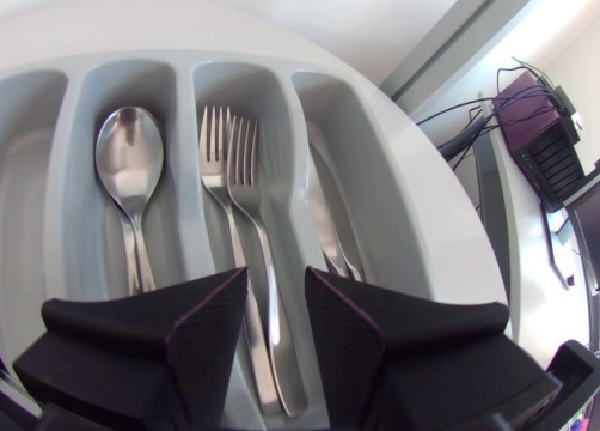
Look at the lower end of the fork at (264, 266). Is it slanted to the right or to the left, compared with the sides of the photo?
right
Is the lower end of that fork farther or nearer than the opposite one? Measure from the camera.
nearer
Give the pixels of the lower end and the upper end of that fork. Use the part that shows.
(300, 413) and (234, 116)
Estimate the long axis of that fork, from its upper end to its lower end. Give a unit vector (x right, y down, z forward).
x=0.25, y=0.92, z=-0.29
